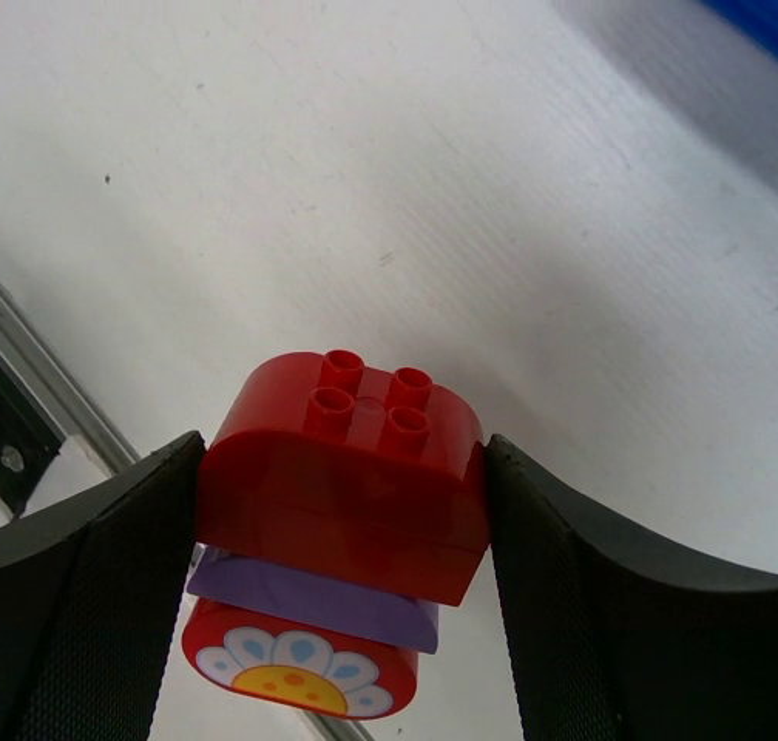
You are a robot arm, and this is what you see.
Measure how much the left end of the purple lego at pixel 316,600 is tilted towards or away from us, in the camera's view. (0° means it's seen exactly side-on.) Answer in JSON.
{"direction": "towards", "degrees": 4}
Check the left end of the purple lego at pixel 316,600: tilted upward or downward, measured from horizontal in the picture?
Up
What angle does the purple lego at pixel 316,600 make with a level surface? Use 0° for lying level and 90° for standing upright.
24 deg
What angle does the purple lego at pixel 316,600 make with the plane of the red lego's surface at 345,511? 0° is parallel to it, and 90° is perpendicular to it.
0 deg
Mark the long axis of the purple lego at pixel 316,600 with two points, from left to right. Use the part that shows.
193,568 and 440,631
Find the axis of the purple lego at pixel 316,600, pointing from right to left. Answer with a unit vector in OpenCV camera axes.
x=-0.96, y=-0.27, z=-0.08
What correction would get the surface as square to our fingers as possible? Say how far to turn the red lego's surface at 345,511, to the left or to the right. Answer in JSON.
{"turn": "right", "degrees": 5}
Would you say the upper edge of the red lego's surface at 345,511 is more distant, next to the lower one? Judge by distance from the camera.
Nope
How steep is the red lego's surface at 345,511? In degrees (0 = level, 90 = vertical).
24 deg
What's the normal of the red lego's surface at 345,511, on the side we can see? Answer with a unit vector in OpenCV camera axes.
x=-0.06, y=0.48, z=-0.87
